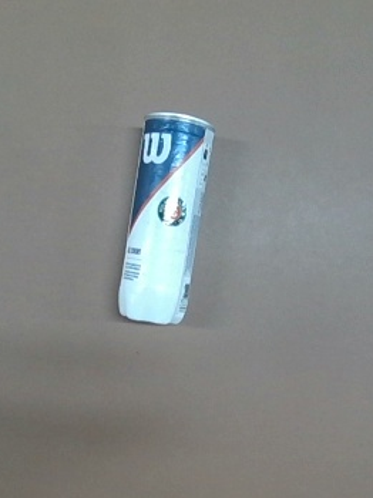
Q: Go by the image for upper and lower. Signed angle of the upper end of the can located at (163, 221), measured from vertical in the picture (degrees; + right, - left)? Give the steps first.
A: Ends: upper (179, 113); lower (149, 322)
Result: 8
